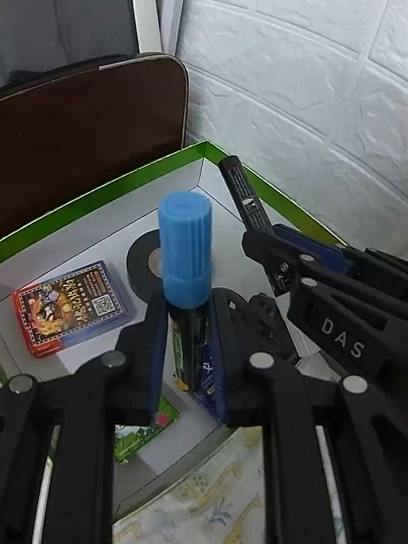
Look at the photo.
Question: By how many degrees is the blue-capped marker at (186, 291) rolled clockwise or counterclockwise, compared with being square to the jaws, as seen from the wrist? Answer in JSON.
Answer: {"direction": "CCW", "degrees": 2}

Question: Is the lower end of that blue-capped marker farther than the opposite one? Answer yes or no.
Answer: Yes

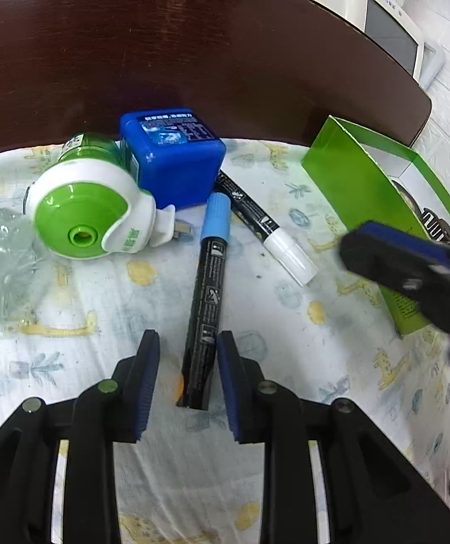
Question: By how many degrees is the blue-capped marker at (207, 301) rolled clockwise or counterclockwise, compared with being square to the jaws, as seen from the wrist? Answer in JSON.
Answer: {"direction": "CW", "degrees": 10}

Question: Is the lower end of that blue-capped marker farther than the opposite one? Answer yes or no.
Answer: No

